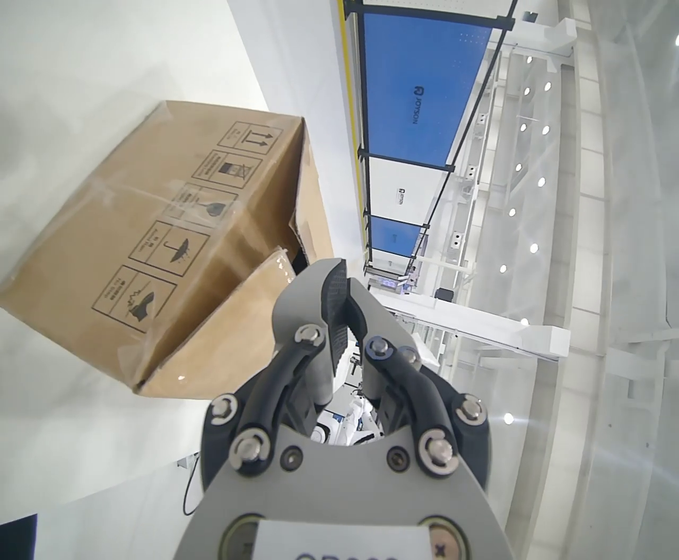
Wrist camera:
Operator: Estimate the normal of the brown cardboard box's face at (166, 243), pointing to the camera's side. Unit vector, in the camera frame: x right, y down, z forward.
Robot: x=-0.08, y=-0.41, z=-0.91
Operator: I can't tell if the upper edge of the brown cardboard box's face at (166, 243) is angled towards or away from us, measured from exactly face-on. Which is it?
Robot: Away
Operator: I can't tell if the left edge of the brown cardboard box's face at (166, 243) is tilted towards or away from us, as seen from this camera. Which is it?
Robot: Away
